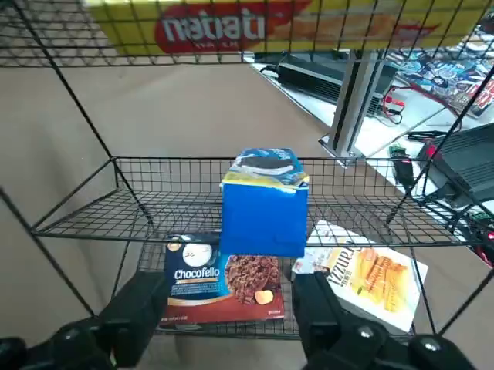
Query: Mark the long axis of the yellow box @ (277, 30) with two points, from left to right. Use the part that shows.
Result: (93, 32) and (481, 28)
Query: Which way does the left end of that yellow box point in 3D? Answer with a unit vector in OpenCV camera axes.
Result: [-1.00, -0.01, 0.05]
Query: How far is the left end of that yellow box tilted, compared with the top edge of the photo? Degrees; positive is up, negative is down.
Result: -1
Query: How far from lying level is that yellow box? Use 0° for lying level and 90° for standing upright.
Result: 1°
